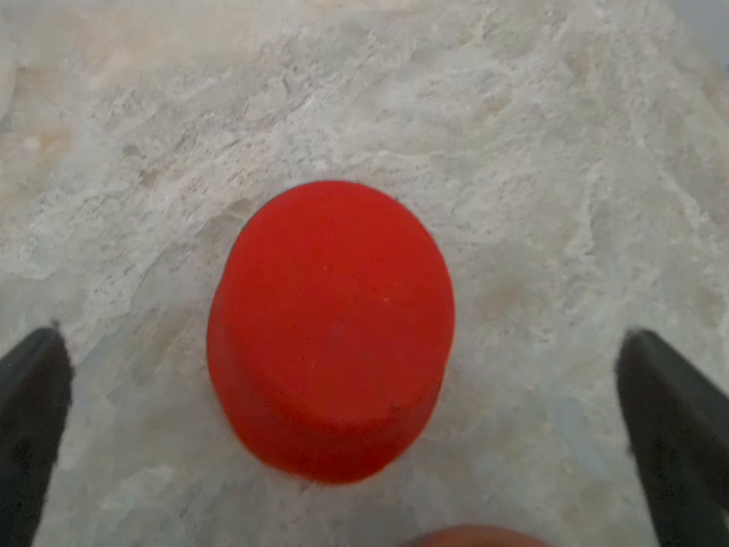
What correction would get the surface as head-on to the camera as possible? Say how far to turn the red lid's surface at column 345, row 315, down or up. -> turn it down by 21°
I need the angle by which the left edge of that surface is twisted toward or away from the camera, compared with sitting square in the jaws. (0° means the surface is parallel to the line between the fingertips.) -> toward the camera by 7°
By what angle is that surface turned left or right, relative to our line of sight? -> right by 8°
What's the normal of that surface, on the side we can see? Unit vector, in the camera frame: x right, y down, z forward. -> x=0.15, y=-0.41, z=-0.90
